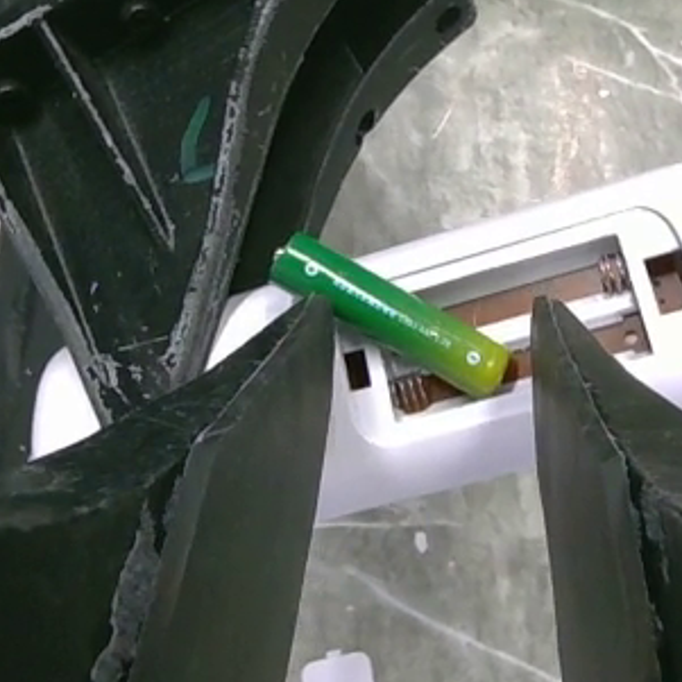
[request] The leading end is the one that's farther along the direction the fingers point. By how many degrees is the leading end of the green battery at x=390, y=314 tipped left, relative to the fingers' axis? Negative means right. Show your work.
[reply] Ends: left x=278, y=250; right x=502, y=379
Axis, right to left (right, down, forward): (-0.85, -0.50, 0.16)
Fingers: (0.09, -0.85, 0.52)
Result: 63
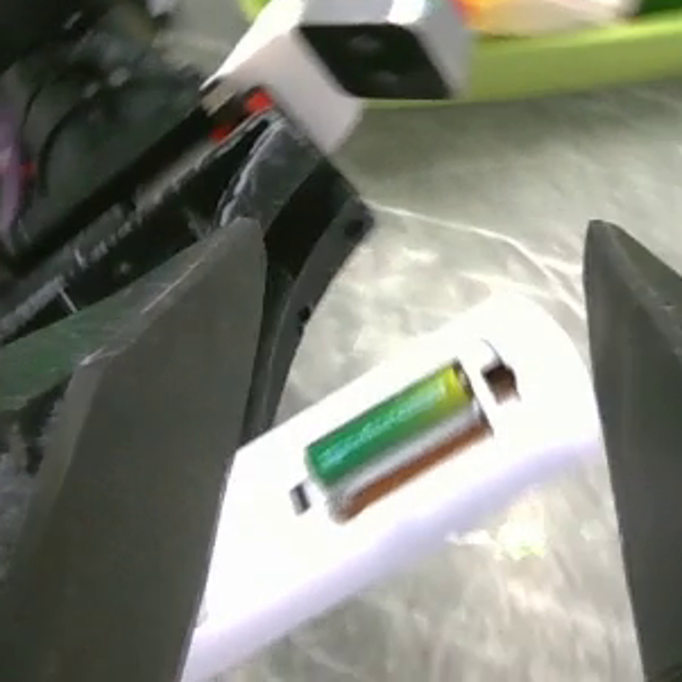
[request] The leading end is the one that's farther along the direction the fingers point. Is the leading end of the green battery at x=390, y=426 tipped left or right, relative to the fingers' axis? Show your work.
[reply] Ends: right x=469, y=383; left x=309, y=470
Axis, left to right (right, down, forward): (0.86, -0.45, -0.21)
Fingers: (0.07, -0.89, 0.45)
Result: right
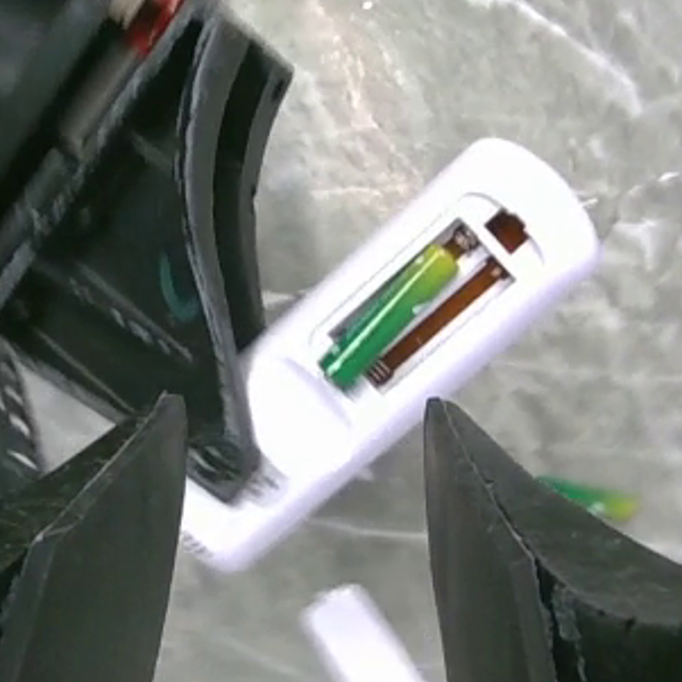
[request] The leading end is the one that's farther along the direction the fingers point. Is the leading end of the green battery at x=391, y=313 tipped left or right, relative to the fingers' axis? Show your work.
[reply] Ends: upper x=455, y=247; lower x=328, y=378
Axis, lower to upper (right, down, forward): (0.68, -0.71, -0.18)
Fingers: (0.00, -0.79, 0.62)
Result: right
